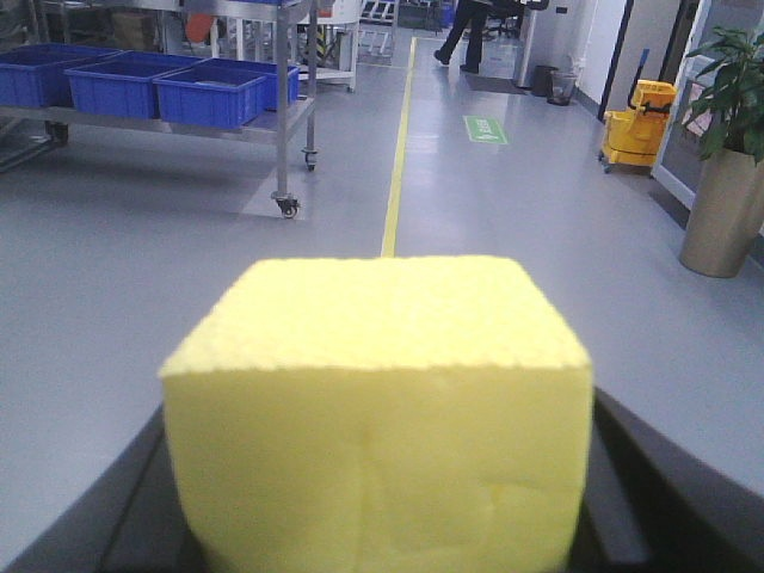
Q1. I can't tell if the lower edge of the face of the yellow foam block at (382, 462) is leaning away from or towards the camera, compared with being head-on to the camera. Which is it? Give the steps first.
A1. Normal (right, down, forward): [0.03, 0.35, -0.94]
Result: away from the camera

